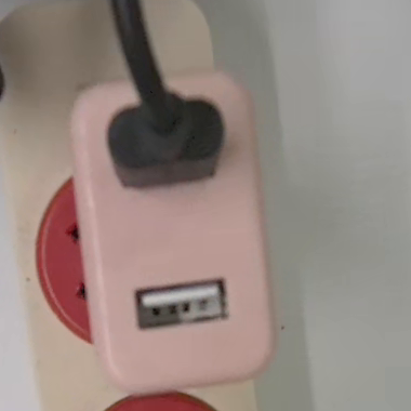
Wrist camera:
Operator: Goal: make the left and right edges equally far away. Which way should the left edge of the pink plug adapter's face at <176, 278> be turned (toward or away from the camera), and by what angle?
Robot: Turn it 4 degrees away from the camera
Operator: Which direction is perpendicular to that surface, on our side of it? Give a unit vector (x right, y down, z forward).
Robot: [0.10, 0.00, -0.99]
